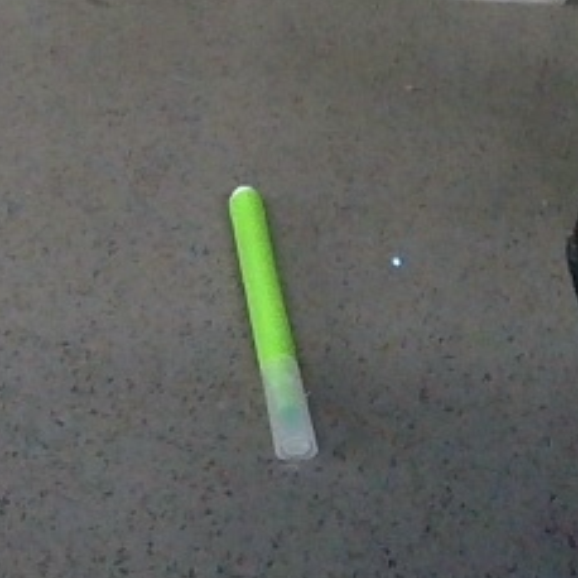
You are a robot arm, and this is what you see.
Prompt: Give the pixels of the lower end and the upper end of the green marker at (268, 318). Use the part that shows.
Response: (298, 459) and (240, 187)

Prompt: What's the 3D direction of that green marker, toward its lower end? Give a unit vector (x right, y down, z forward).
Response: (0.17, 0.77, -0.62)

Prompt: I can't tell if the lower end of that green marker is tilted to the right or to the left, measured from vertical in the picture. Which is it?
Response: Right.

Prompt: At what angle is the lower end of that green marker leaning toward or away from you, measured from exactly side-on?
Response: 38 degrees toward.

